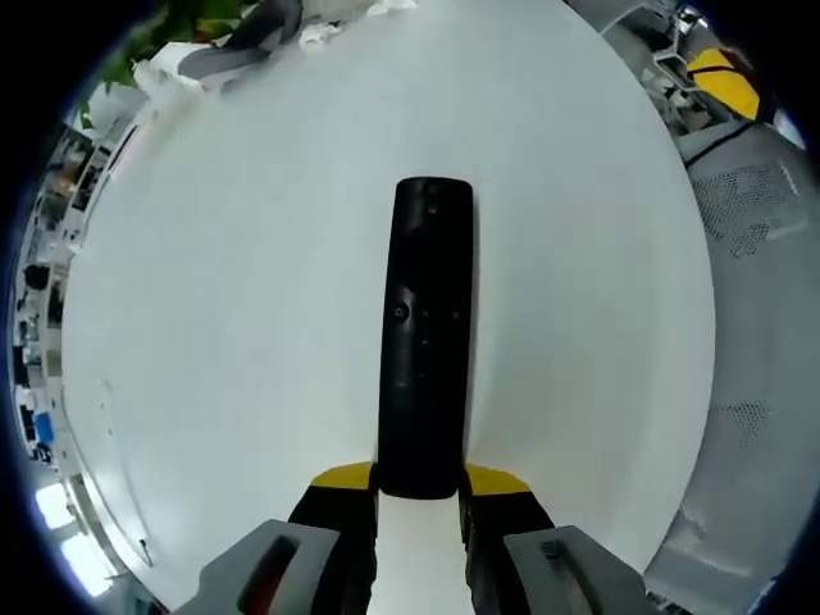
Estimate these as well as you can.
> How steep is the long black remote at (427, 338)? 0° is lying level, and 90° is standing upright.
0 degrees
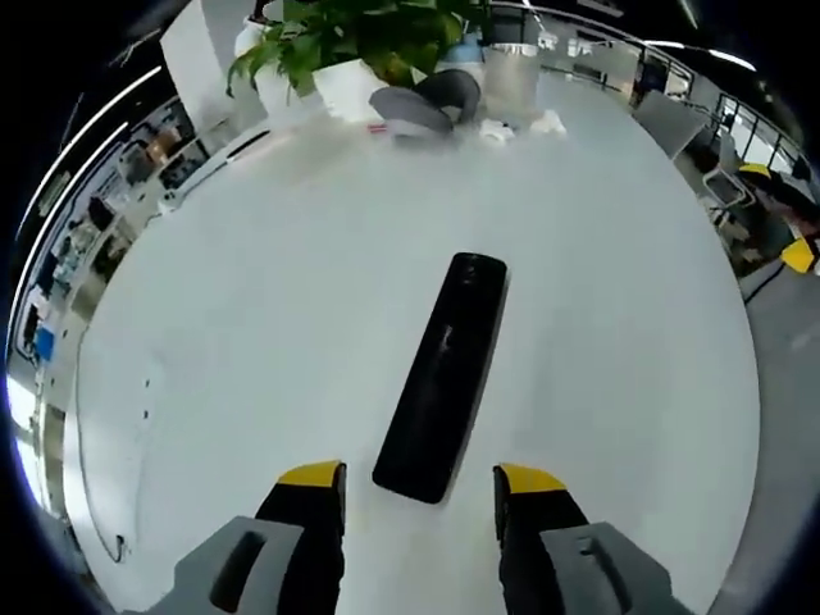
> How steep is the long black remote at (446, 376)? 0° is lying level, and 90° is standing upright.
1 degree
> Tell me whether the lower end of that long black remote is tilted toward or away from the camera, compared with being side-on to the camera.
toward the camera
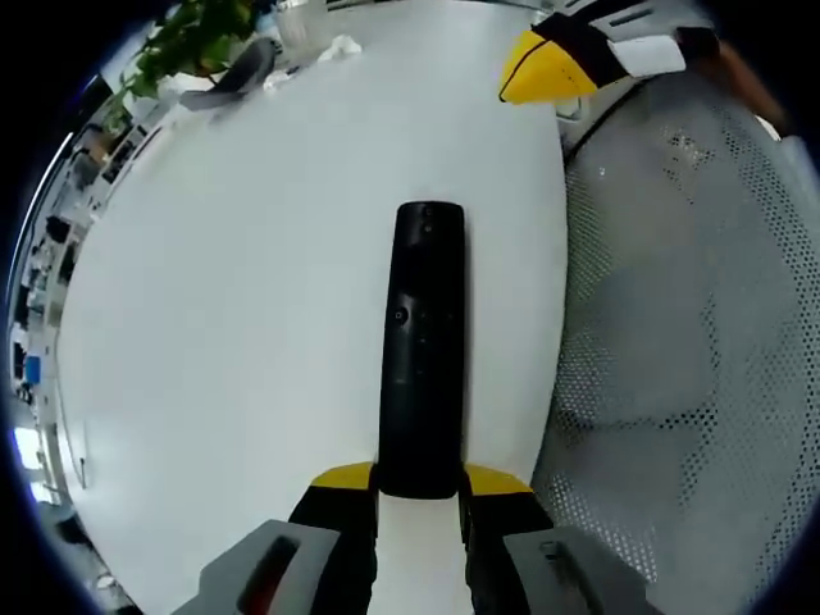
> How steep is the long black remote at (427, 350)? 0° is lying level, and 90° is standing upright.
2 degrees
